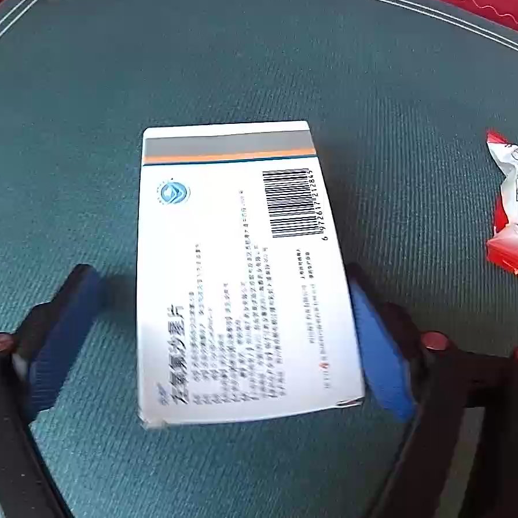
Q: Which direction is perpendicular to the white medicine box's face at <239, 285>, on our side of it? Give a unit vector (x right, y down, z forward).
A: [0.09, -0.33, -0.94]
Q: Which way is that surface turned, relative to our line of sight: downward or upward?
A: Upward.
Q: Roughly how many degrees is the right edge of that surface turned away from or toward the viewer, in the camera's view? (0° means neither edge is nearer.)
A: 3° away from the viewer.
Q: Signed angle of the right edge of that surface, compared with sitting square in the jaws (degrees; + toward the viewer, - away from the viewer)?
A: 1
